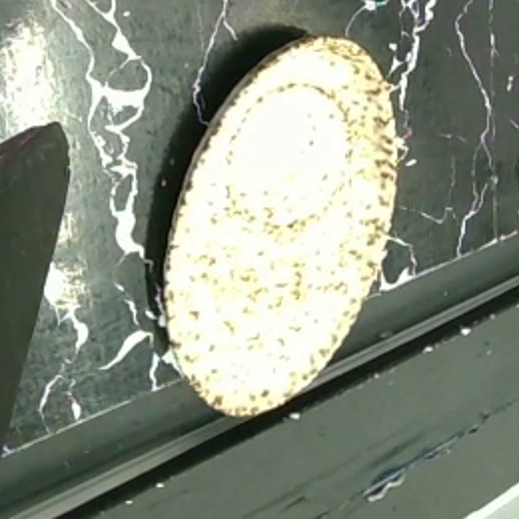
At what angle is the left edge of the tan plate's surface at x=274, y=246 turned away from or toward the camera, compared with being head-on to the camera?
32° toward.
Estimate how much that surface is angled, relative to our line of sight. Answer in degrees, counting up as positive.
-22
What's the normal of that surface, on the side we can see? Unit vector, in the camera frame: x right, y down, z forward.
(0.49, 0.34, -0.80)
